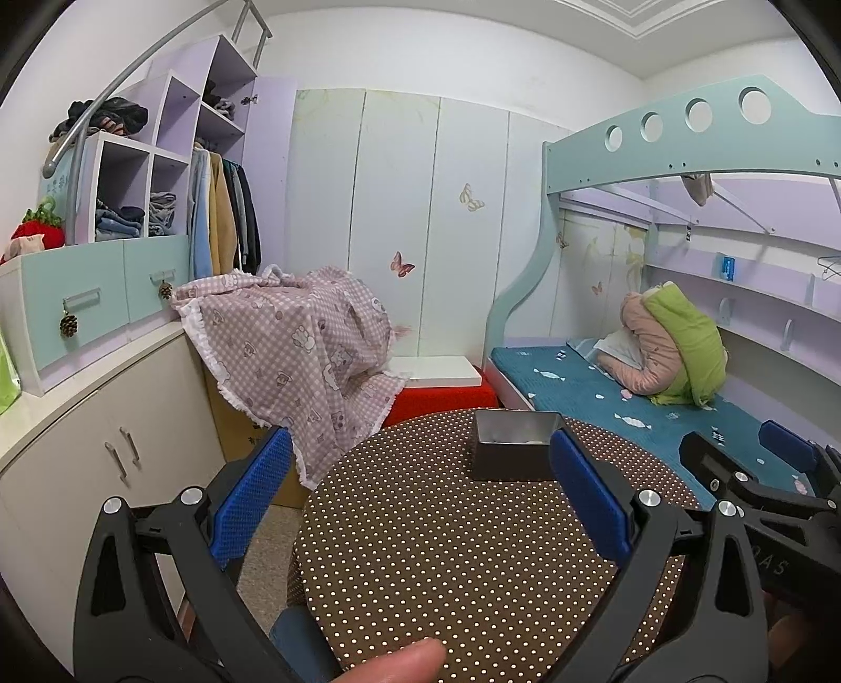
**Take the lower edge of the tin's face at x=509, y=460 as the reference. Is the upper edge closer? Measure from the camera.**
yes

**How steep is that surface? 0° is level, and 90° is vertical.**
90 deg

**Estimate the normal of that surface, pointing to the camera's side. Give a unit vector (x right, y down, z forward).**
[-0.10, 0.28, -0.95]

